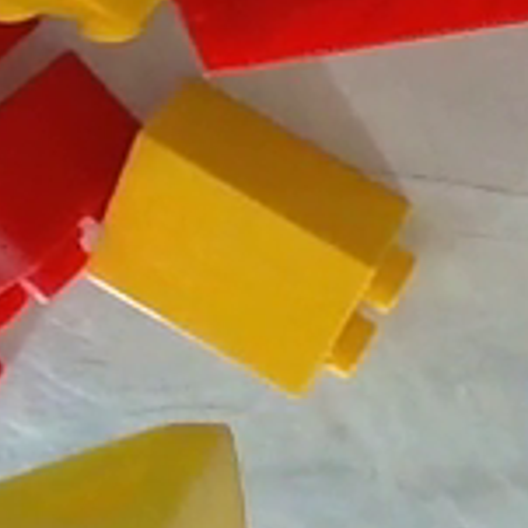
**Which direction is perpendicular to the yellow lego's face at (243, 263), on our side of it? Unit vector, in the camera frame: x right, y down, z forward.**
[-0.39, 0.60, -0.70]

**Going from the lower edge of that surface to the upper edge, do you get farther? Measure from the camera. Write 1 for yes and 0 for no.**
0

